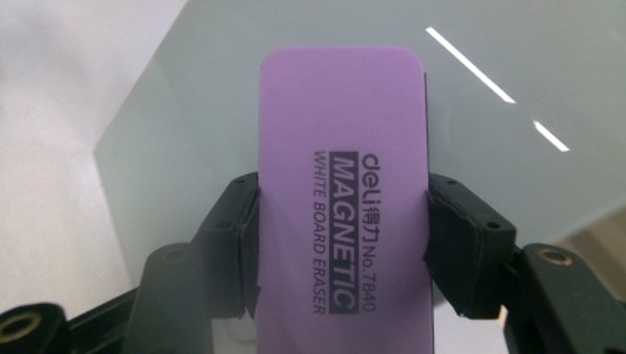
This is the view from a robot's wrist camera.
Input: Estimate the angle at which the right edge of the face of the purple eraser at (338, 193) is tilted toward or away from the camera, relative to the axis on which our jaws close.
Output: 4° toward the camera
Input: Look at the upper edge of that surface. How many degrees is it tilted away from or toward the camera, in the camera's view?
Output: 3° away from the camera
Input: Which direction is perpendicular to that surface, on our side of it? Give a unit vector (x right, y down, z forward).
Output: [-0.05, -0.10, -0.99]
